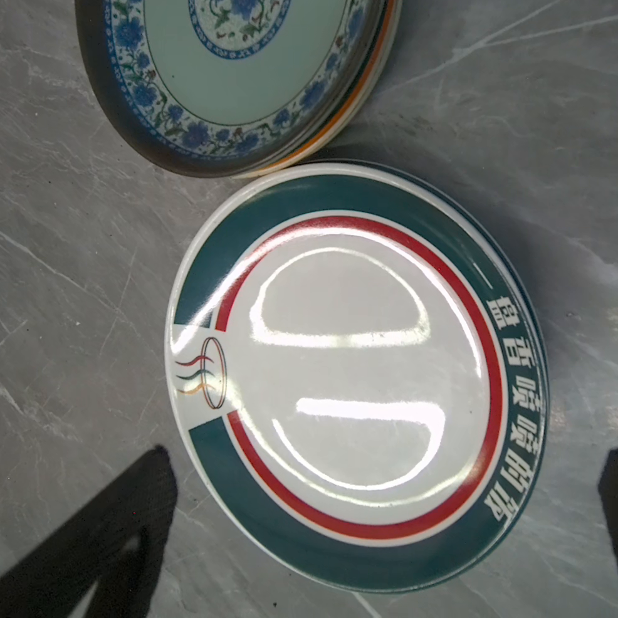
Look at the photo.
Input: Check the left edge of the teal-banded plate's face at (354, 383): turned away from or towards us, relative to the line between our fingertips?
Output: Away from us.
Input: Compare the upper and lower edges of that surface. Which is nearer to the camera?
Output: The upper edge.
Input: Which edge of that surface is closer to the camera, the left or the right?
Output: The right edge.
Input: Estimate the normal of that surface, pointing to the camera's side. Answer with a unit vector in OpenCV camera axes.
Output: (-0.47, 0.27, -0.84)
